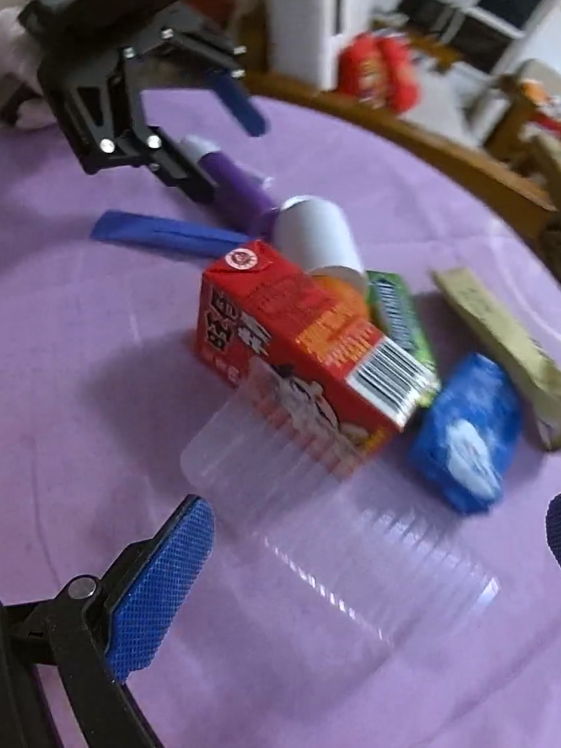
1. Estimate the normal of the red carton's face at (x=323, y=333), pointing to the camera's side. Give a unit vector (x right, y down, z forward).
(0.19, -0.49, -0.85)
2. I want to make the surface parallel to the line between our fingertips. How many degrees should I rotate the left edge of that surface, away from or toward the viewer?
Turn it 22° away from the viewer
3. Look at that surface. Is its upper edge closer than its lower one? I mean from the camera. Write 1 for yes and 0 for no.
0
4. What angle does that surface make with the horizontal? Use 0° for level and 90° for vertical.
3°
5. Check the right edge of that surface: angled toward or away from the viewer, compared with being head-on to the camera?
Away
